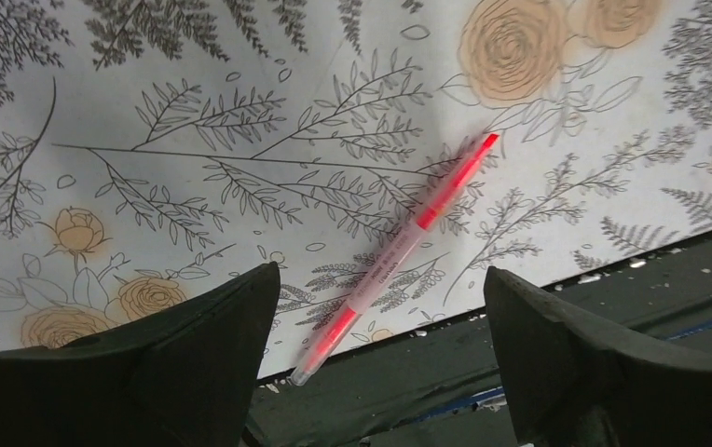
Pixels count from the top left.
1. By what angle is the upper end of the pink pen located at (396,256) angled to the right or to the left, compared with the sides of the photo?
To the right by 39°
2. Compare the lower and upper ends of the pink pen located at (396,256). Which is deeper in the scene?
The lower end
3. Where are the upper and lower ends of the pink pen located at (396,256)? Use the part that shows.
(494,133) and (294,383)
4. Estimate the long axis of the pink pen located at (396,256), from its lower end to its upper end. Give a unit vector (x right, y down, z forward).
x=0.57, y=-0.77, z=-0.30
